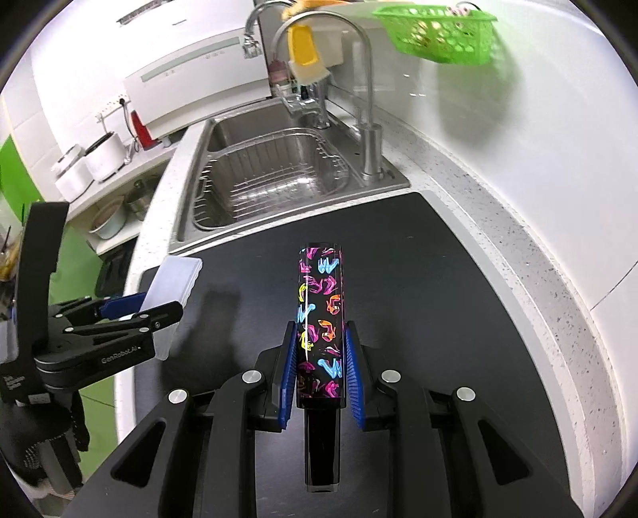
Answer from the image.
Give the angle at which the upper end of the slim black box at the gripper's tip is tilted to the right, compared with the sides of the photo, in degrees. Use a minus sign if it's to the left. -1
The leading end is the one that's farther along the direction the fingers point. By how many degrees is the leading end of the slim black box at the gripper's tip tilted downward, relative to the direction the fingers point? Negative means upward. -51
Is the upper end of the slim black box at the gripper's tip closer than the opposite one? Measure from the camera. No.
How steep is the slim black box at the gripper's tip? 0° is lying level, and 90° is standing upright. 12°.
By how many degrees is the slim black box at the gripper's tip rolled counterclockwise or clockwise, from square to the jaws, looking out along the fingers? 1° counterclockwise.
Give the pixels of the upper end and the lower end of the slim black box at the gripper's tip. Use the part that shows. (x=319, y=242) and (x=322, y=409)
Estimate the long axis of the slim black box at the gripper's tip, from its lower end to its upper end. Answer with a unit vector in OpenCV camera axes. [-0.01, -0.89, 0.45]
